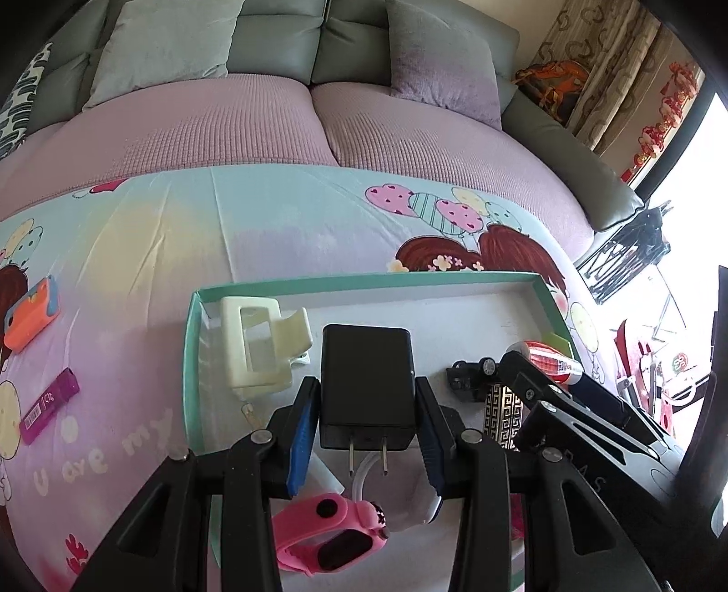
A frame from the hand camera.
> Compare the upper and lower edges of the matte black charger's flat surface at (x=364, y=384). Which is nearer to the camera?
Lower.
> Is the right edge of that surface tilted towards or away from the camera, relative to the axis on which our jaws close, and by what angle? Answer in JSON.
{"direction": "away", "degrees": 5}
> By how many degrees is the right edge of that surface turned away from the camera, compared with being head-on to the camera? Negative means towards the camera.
7
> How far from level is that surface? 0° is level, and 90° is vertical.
11 deg.
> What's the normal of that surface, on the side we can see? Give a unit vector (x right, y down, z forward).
x=0.11, y=-0.66, z=-0.74
